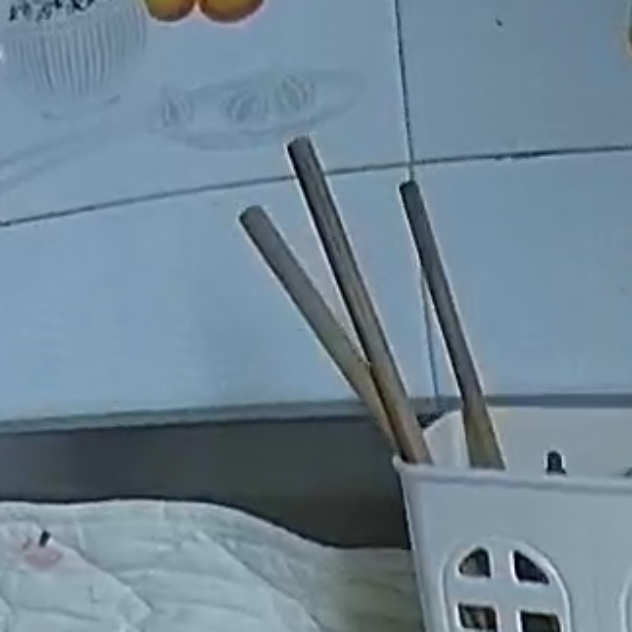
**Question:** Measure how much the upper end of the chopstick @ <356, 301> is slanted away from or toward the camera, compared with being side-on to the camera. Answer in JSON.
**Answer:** {"direction": "toward", "degrees": 7}

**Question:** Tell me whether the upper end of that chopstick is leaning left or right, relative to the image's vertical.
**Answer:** Left

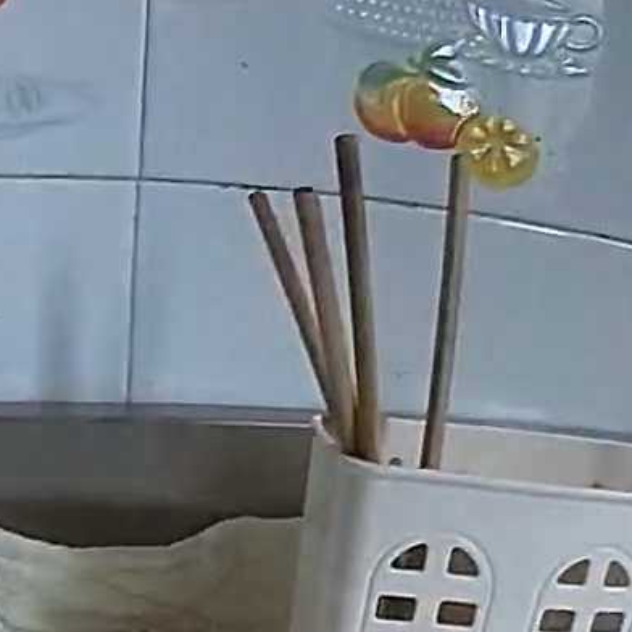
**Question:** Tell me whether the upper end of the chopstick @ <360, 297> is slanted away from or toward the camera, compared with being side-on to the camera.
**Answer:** Toward

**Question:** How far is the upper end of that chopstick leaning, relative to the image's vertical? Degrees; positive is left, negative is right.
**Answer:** 4

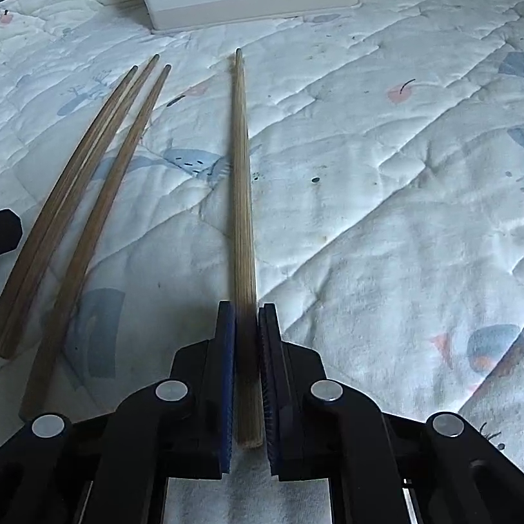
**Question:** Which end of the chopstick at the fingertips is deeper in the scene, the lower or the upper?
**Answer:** The upper end

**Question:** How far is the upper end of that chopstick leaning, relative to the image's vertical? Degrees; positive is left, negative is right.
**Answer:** 2

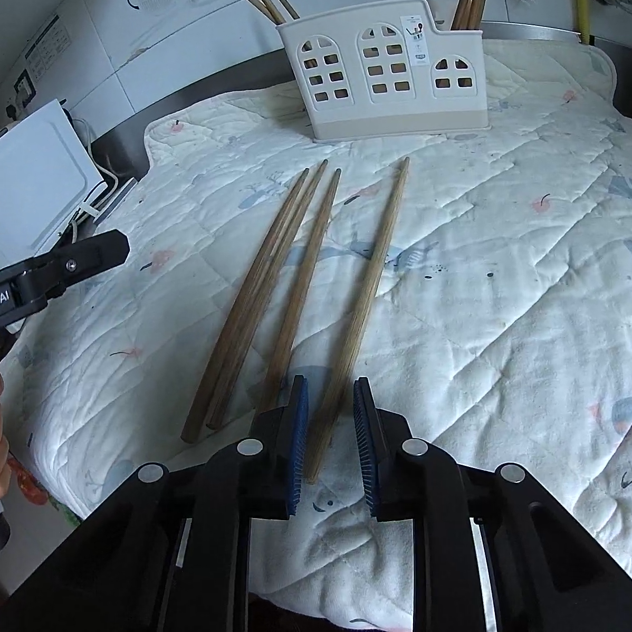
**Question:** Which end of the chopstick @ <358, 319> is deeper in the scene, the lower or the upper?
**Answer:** The upper end

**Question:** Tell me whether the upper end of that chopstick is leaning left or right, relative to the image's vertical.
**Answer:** Right

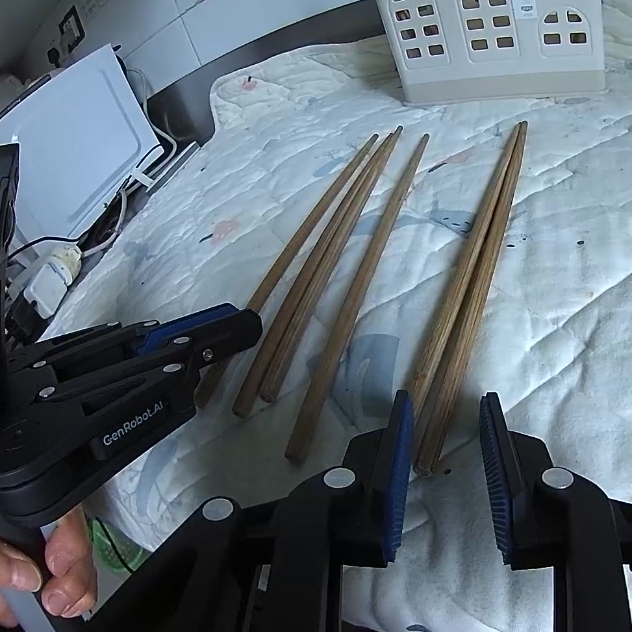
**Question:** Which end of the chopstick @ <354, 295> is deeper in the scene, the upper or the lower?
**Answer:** The upper end

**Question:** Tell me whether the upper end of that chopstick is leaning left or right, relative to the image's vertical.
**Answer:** Right

